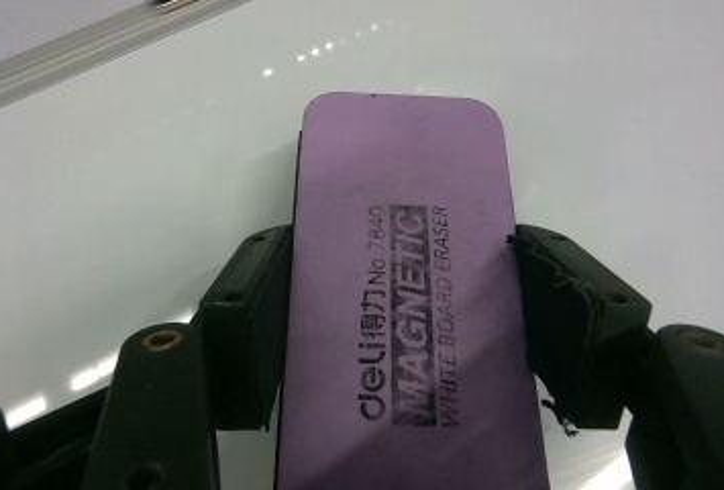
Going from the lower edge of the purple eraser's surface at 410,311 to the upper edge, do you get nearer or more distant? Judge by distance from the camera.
More distant
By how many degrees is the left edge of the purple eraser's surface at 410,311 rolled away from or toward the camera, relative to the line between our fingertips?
3° toward the camera
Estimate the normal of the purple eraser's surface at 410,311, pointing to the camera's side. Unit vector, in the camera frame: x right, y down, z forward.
x=0.06, y=-0.37, z=-0.93
